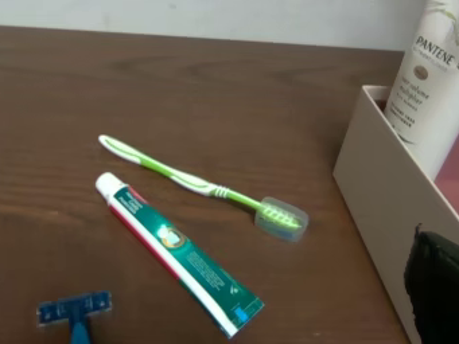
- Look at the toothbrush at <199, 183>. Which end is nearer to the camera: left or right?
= Right
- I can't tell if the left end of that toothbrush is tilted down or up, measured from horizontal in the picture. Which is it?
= Up
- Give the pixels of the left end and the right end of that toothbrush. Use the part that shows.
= <97, 141> and <305, 228>
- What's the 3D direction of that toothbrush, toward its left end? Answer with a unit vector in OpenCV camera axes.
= x=-0.90, y=-0.34, z=0.28
